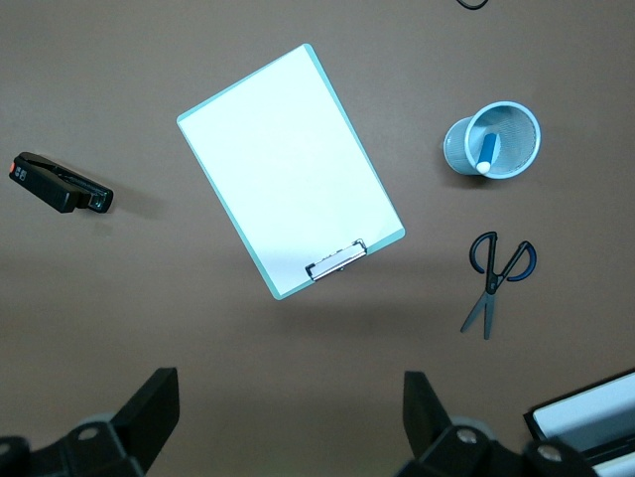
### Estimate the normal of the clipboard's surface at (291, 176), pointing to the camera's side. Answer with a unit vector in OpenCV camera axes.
x=-0.05, y=0.13, z=-0.99

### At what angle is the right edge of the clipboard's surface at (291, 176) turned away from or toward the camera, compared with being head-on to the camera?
7° toward the camera

